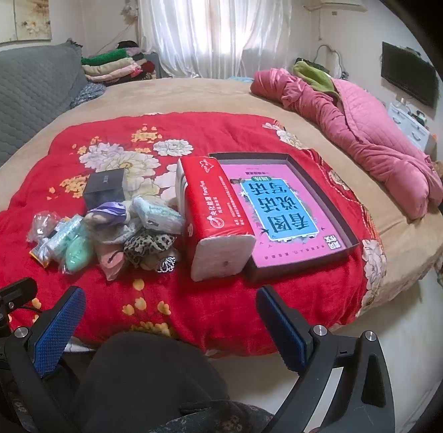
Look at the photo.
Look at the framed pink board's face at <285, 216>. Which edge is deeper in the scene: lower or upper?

Upper.

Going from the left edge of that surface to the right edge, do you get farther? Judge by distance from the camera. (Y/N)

Y

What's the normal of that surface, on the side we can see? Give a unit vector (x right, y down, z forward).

x=0.12, y=-0.70, z=-0.70

